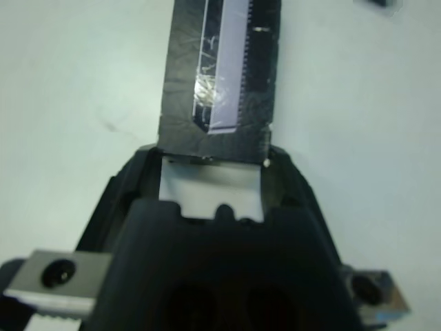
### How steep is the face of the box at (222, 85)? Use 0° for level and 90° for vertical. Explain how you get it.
Normal (right, down, forward): (0.02, -0.10, -1.00)
Up: (0.07, -0.14, -0.99)
Result: 4°

